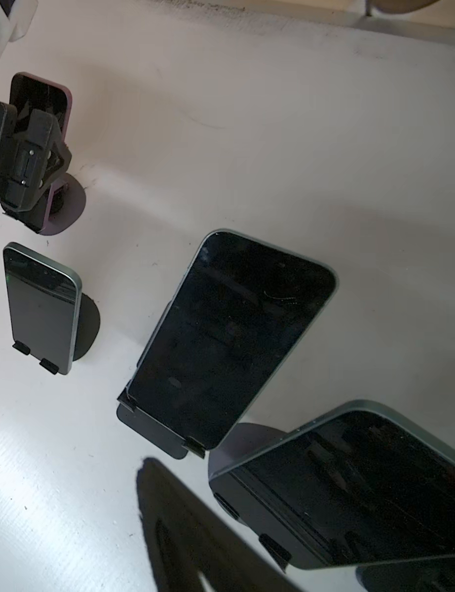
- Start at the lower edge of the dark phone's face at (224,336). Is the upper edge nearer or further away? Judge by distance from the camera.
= nearer
